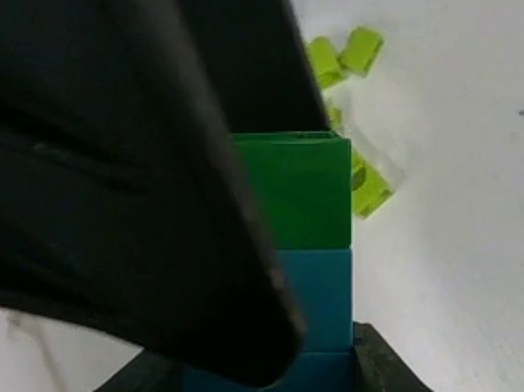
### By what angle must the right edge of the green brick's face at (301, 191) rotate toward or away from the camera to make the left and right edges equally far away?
0°

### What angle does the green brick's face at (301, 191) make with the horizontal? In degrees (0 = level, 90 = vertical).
22°

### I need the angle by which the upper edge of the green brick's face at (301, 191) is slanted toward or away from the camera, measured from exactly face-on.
6° toward

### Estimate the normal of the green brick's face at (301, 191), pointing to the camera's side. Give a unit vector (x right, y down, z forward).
x=-0.06, y=0.10, z=-0.99

